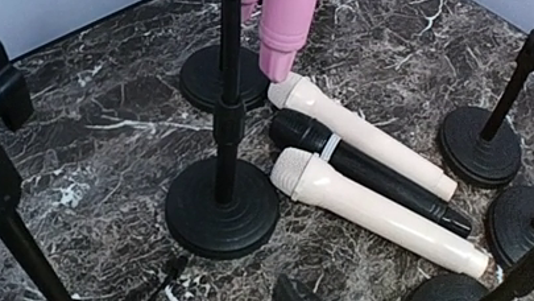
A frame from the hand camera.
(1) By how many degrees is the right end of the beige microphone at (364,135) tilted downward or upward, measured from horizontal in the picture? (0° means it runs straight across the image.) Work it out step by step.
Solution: Ends: right (453,193); left (274,79)
Result: Down by 33 degrees
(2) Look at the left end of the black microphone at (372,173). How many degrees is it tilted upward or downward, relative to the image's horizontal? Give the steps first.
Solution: Ends: left (274,117); right (470,232)
Result: Up by 30 degrees
